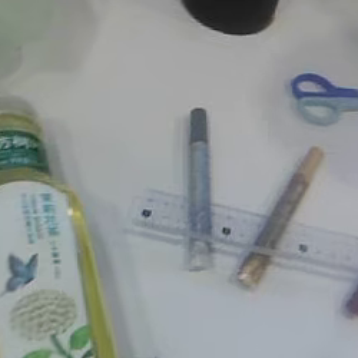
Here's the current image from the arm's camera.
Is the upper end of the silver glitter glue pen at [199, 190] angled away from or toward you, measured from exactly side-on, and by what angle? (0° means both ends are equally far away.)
40 degrees away from me.
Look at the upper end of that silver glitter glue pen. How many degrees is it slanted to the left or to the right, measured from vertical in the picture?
1 degree to the left.
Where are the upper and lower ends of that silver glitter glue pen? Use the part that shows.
[198, 109] and [200, 269]
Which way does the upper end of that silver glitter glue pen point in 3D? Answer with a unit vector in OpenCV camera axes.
[0.01, -0.76, 0.65]
